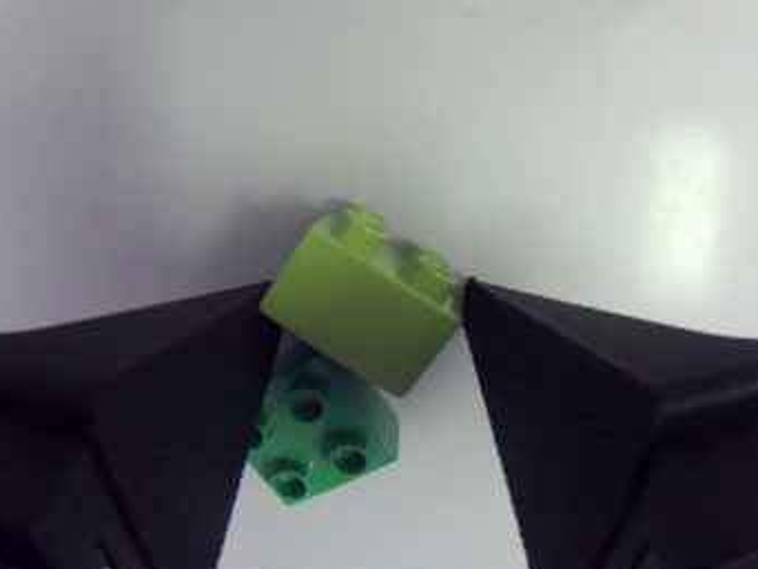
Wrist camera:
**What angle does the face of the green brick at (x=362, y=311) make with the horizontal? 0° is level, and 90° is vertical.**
4 degrees

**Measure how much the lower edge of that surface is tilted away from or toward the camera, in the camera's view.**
15 degrees away

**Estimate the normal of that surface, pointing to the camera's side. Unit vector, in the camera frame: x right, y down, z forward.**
(0.00, 0.20, -0.98)

